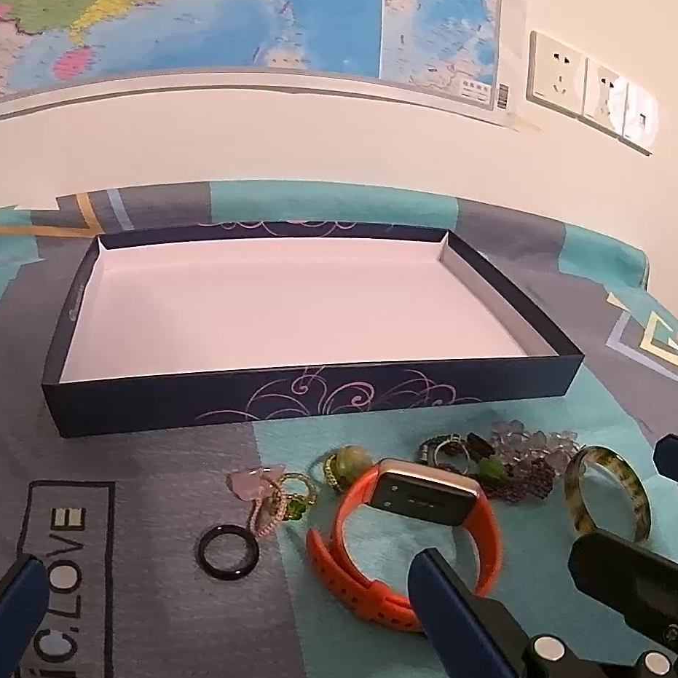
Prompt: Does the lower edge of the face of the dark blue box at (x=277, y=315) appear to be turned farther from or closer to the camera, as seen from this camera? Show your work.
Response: Normal (right, down, forward): [0.16, -0.81, -0.56]
Result: Closer

